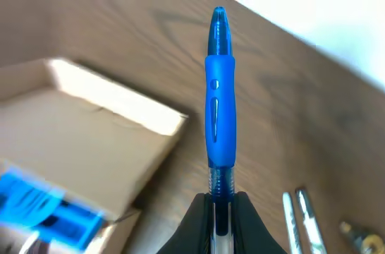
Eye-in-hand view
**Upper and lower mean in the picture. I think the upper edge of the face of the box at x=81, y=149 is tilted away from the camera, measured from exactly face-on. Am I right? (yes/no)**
yes

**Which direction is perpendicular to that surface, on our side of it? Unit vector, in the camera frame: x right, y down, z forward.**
(0.25, -0.77, -0.59)

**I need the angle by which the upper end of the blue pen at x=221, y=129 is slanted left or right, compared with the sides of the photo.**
left by 1 degree

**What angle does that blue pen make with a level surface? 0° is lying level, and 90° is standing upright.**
19 degrees

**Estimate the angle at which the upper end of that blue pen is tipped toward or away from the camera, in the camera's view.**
toward by 8 degrees

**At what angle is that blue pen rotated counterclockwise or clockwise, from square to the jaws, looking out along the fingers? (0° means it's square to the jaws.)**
counterclockwise by 1 degree

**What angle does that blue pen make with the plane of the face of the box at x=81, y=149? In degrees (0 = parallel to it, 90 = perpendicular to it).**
55 degrees

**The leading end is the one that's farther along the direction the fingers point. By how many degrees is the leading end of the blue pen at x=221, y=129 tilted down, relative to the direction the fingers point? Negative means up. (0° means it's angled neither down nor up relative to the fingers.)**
-71

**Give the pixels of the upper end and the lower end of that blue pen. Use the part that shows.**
x=220, y=6 and x=222, y=253

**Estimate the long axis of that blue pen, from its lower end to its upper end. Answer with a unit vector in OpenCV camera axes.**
(-0.02, -1.00, -0.10)

